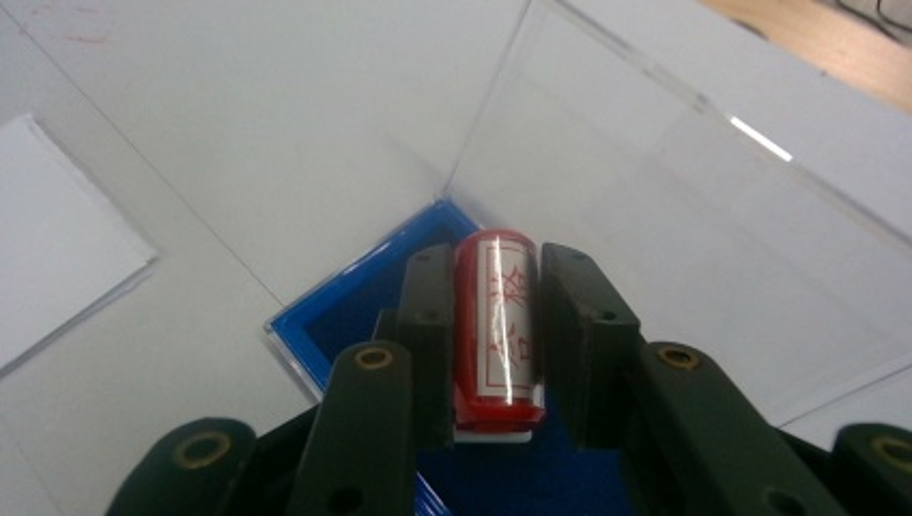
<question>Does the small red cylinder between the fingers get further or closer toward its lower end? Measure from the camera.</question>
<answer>Closer.</answer>
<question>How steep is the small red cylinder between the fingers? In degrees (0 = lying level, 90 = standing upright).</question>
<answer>4 degrees.</answer>
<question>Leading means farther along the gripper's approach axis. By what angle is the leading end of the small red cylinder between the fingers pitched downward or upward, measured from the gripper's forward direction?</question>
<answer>49 degrees upward.</answer>
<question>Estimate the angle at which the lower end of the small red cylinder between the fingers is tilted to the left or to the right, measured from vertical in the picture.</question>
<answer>1 degree to the right.</answer>
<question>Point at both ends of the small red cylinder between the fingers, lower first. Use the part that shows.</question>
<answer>(x=499, y=433) and (x=495, y=230)</answer>
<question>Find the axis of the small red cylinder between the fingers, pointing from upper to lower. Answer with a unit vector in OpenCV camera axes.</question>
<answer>(-0.01, 0.92, -0.40)</answer>
